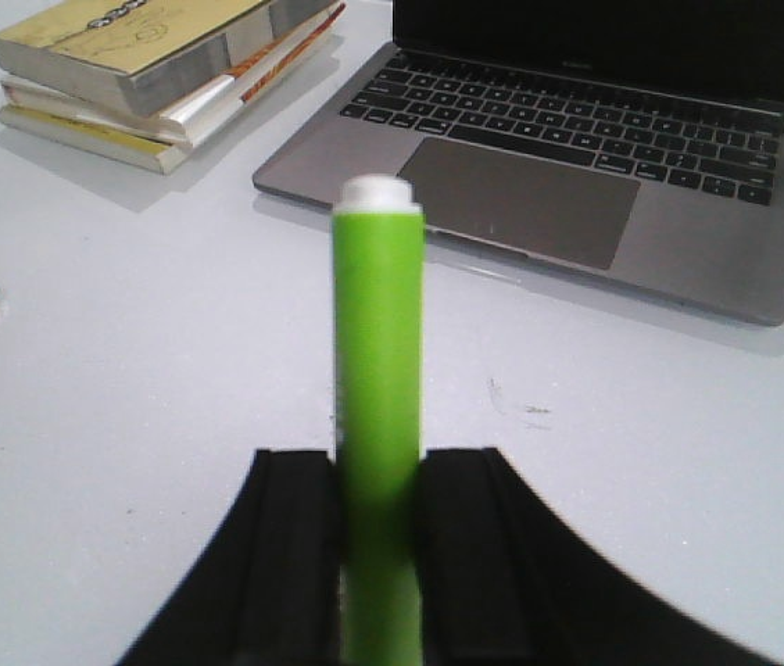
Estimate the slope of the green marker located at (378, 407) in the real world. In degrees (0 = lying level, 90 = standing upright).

51°.

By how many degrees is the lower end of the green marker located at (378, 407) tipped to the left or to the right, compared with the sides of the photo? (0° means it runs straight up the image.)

0°.

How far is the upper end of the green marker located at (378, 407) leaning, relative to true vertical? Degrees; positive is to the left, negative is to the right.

-6

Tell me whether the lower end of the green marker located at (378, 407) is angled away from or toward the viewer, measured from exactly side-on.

Away.

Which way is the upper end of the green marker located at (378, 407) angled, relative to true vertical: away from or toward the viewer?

Away.

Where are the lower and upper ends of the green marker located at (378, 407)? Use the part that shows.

(379, 665) and (377, 175)

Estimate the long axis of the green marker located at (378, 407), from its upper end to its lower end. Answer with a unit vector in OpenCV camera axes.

[0.00, 0.98, 0.19]

